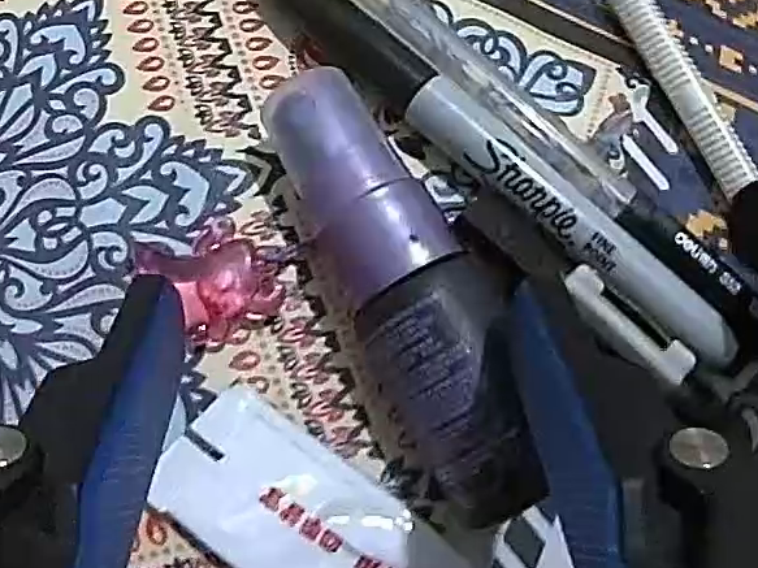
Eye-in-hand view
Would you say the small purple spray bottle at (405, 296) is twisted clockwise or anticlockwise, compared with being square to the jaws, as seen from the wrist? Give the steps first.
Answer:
Ends: upper (295, 76); lower (517, 512)
Axis, lower to upper (right, down, forward): [-0.42, -0.86, 0.28]
Fingers: [-0.05, -0.48, 0.87]
Result: anticlockwise
